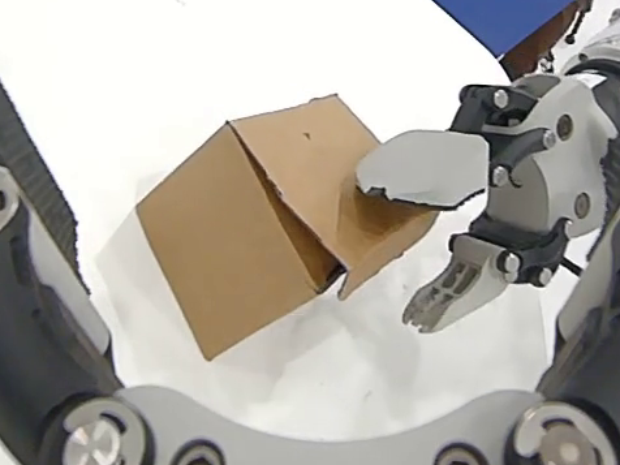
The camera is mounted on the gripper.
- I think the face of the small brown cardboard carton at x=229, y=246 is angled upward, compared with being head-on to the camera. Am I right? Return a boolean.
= False
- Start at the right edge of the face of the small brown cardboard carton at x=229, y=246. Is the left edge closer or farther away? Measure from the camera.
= Farther away.
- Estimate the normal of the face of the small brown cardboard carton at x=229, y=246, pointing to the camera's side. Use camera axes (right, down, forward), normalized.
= x=-0.55, y=0.26, z=-0.79
